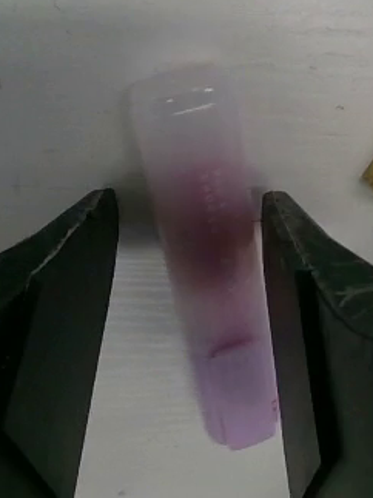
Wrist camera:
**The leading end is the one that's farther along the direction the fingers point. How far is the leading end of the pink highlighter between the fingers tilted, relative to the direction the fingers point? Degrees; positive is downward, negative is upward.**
-65

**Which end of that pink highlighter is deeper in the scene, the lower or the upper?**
Lower

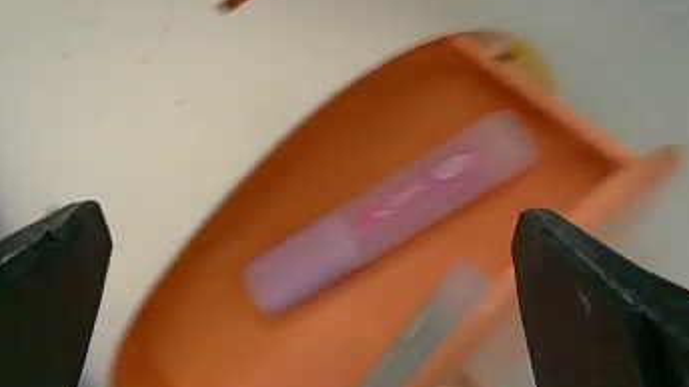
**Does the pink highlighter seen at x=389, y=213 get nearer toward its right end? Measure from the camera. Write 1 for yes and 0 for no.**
1

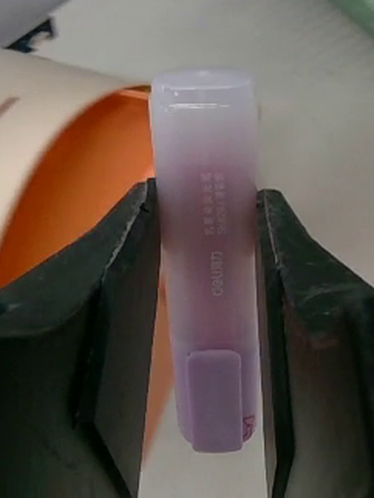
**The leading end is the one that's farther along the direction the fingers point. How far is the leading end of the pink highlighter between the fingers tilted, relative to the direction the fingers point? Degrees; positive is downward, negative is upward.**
-60

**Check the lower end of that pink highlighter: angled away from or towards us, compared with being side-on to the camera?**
Away

